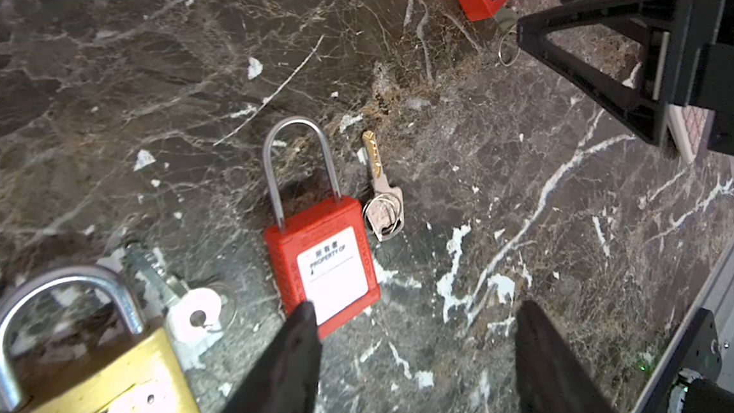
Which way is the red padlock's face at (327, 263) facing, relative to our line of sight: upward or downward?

down

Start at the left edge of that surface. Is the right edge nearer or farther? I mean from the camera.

farther

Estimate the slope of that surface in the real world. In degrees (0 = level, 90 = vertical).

1°

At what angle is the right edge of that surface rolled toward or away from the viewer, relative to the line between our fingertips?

37° away

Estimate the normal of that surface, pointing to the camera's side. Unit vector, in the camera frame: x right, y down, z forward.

x=0.52, y=0.17, z=-0.83

